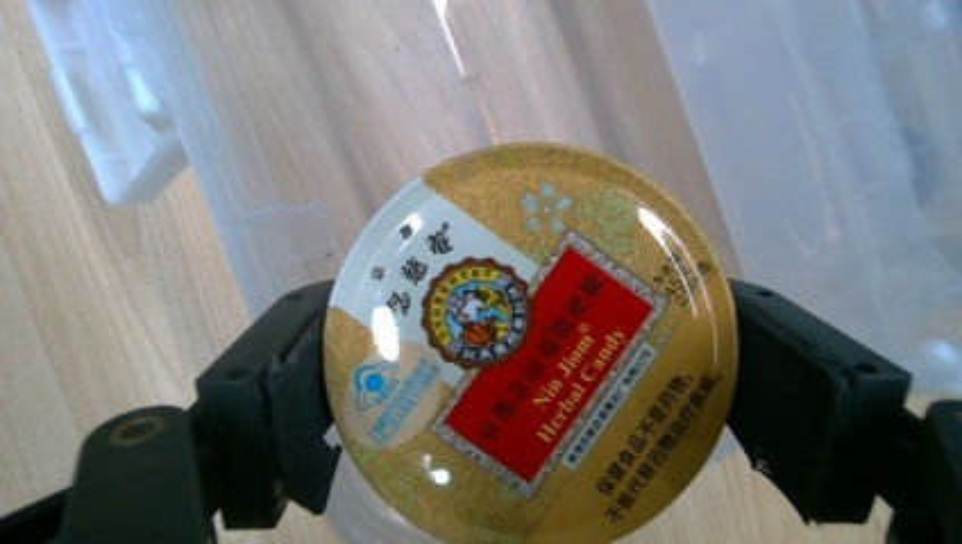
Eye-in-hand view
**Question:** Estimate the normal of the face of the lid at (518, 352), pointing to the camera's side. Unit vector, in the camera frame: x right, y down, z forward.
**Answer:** (-0.05, 0.03, -1.00)

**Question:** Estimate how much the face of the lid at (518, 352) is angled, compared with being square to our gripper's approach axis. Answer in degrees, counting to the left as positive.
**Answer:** 3

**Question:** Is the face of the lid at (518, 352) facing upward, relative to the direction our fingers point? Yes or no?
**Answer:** yes

